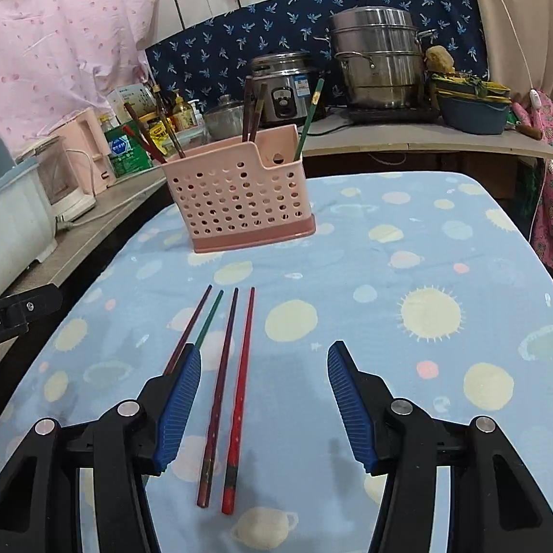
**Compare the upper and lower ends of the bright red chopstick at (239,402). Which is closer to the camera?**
the lower end

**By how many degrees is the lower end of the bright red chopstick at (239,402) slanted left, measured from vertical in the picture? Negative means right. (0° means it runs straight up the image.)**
6

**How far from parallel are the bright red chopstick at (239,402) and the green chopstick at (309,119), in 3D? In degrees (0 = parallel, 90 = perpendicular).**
76 degrees

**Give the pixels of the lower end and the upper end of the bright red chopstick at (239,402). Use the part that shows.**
(227,515) and (253,287)

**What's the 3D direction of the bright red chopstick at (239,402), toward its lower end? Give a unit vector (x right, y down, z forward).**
(-0.02, 0.62, -0.78)

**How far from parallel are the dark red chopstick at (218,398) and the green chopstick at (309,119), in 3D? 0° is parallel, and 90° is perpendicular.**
76 degrees

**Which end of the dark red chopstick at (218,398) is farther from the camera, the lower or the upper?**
the upper end

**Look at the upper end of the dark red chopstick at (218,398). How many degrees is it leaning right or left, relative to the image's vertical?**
right by 9 degrees

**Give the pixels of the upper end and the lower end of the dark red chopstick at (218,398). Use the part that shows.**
(236,287) and (202,507)

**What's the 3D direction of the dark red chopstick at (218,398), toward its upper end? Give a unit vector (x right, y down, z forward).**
(0.02, -0.63, 0.78)

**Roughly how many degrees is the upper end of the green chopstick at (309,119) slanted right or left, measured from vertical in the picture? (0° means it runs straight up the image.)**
right by 18 degrees

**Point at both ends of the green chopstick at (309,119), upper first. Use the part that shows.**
(322,78) and (295,161)

